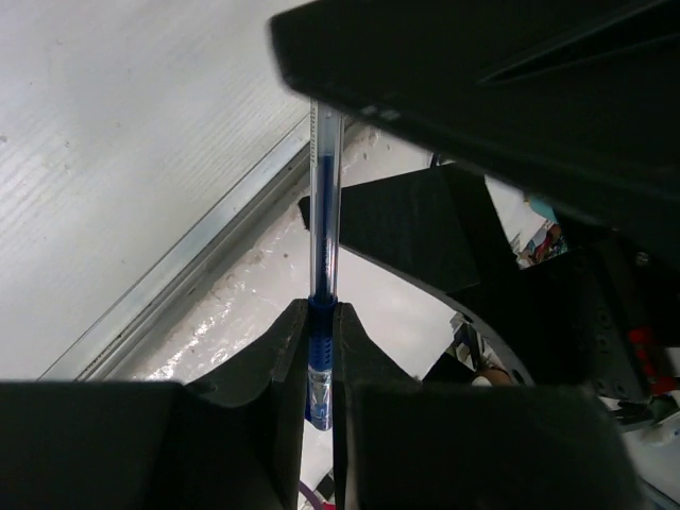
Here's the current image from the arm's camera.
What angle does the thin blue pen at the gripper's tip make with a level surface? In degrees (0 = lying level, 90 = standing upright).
7°.
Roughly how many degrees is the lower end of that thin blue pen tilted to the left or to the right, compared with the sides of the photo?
Left by 2°.
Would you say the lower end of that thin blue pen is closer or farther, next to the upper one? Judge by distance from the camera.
Farther.
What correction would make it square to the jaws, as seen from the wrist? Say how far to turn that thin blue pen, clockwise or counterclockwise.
Turn it CCW by 2°.
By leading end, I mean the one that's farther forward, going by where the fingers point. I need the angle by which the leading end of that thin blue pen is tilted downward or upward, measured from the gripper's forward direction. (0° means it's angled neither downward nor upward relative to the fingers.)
Up by 68°.
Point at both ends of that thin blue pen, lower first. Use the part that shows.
(319, 430) and (328, 100)
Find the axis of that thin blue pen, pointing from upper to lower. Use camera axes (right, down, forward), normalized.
(-0.04, 0.88, 0.46)
